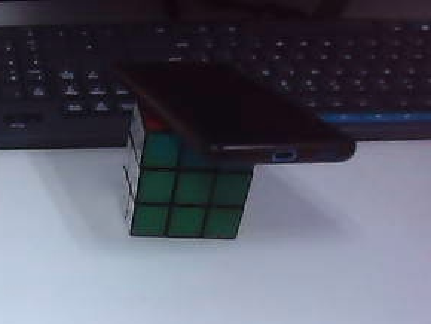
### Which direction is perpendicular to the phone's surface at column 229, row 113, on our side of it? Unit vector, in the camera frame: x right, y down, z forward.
x=0.16, y=-0.92, z=-0.36

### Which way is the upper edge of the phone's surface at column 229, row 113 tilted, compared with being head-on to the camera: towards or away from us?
away

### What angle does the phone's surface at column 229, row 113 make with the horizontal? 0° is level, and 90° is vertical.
1°

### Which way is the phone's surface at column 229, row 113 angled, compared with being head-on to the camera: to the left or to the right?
right

